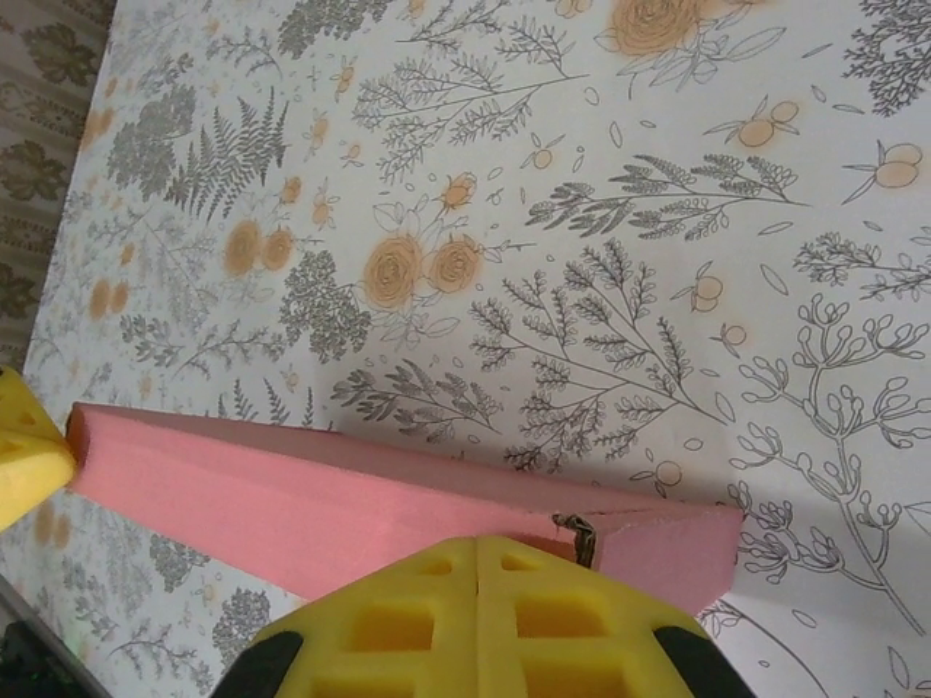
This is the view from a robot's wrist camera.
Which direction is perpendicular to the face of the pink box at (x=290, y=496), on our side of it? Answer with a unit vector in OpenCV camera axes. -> (-0.56, -0.04, -0.83)
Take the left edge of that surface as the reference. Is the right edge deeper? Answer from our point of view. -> No
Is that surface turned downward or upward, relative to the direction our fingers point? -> Up
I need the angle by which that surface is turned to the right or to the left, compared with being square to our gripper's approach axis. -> Left by 37°
